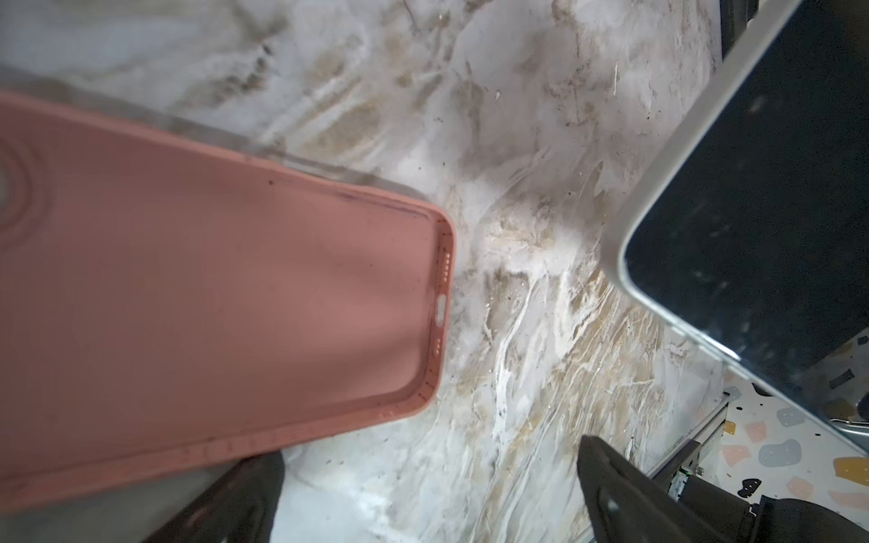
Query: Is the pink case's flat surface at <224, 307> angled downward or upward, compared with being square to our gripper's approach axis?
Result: Up
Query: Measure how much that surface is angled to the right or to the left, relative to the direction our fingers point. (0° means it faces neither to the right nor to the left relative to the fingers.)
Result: 39° right
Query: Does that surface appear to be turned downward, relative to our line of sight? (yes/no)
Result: Yes
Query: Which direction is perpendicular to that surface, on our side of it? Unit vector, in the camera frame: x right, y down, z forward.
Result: [0.64, 0.08, -0.76]
